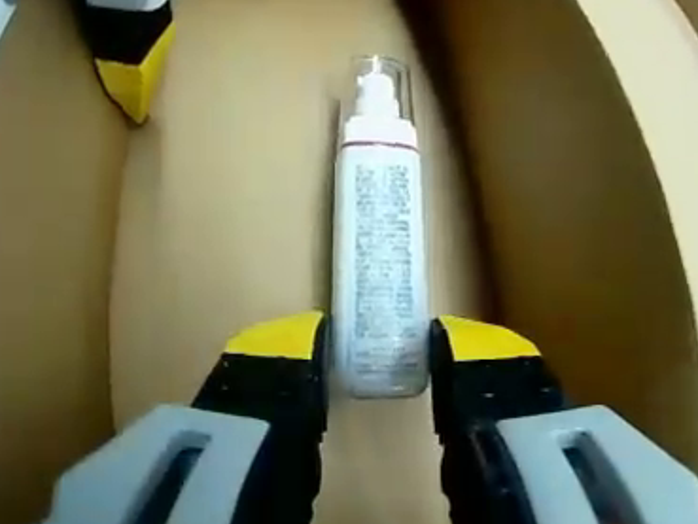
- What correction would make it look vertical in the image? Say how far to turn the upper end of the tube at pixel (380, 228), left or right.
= turn it right by 1 degree
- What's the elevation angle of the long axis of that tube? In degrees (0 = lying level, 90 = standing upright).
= 1 degree
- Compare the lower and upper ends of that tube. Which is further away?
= the upper end
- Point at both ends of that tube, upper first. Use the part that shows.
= (377, 57) and (381, 396)
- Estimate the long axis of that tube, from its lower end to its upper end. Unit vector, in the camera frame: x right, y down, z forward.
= [0.02, -0.98, 0.22]
